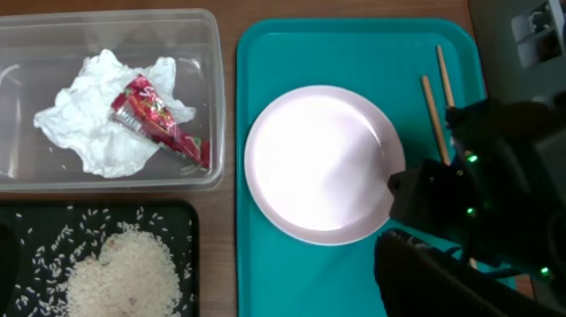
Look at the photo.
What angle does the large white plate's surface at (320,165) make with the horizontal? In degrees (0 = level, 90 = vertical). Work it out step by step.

Normal (right, down, forward): (0.18, -0.10, -0.98)
Up: (0.17, -0.11, -0.98)
Result: 1 deg

